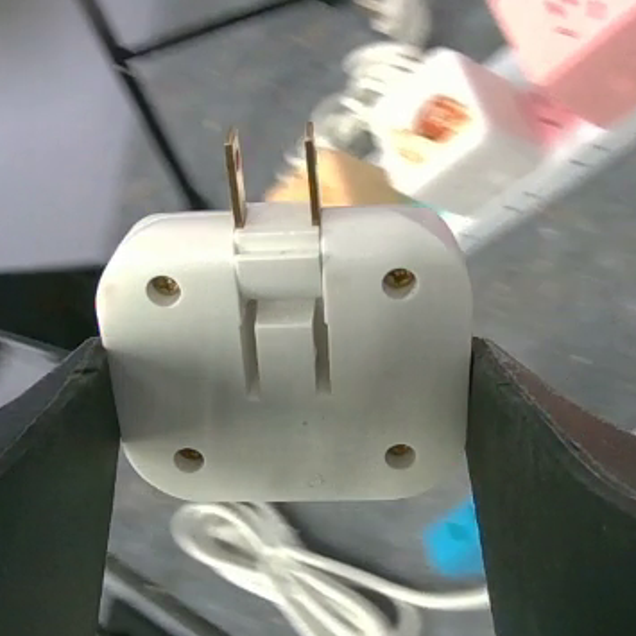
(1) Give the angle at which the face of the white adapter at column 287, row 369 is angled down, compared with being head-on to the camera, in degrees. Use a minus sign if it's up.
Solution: 31
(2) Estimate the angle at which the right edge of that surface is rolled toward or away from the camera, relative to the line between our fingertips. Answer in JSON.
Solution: {"direction": "toward", "degrees": 1}
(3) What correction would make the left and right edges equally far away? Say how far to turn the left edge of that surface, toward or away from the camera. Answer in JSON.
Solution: {"turn": "toward", "degrees": 3}
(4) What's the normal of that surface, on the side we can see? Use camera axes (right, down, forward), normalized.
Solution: [-0.01, 0.46, -0.89]
